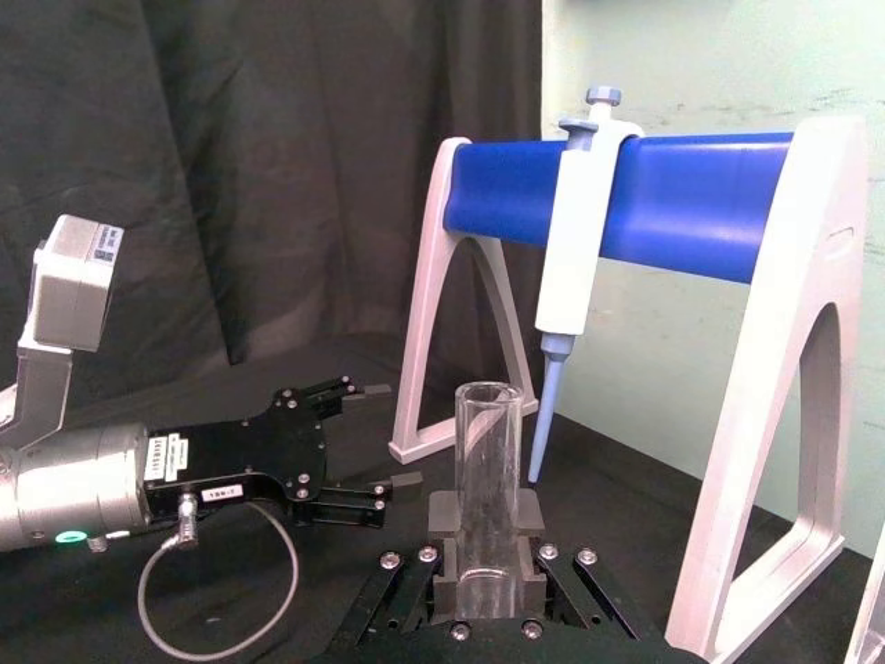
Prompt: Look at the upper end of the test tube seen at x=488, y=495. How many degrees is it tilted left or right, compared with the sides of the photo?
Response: 1° left.

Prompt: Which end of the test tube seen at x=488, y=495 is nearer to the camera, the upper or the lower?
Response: Upper.

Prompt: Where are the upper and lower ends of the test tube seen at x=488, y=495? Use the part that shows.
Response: x=486, y=382 and x=491, y=620

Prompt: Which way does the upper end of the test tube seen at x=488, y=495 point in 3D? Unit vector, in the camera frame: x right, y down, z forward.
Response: [-0.03, -0.98, -0.18]

